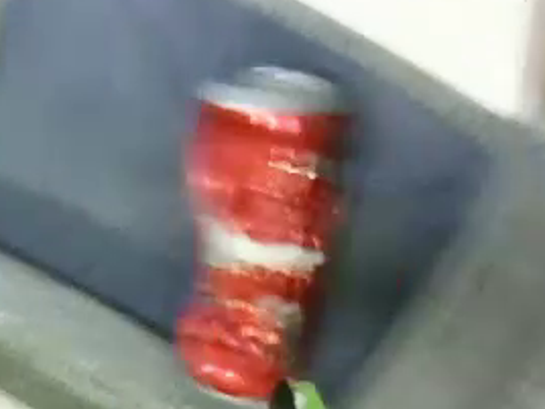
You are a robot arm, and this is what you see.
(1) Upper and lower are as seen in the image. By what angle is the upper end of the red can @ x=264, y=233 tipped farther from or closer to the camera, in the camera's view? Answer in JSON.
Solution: {"direction": "closer", "degrees": 27}
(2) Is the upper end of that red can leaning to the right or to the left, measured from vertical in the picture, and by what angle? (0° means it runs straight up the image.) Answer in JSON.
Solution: {"direction": "right", "degrees": 7}
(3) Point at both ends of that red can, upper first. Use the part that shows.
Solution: x=280, y=68 and x=240, y=397
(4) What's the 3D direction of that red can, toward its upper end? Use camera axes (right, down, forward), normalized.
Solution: [0.11, -0.91, -0.40]
